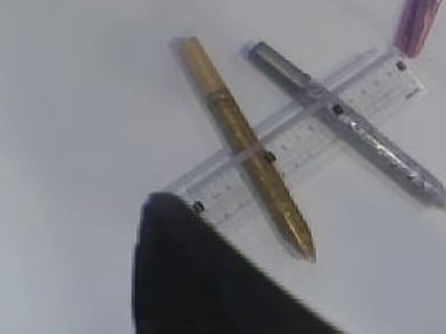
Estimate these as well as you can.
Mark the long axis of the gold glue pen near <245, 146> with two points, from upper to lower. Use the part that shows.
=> <185, 40> and <311, 261>
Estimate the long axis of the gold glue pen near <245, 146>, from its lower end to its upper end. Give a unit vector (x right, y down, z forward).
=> (-0.46, -0.89, -0.01)
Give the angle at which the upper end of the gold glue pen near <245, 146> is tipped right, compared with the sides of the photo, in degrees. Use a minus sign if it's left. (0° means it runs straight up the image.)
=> -30
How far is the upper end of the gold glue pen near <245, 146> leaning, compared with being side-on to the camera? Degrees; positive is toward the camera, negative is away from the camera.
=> 0
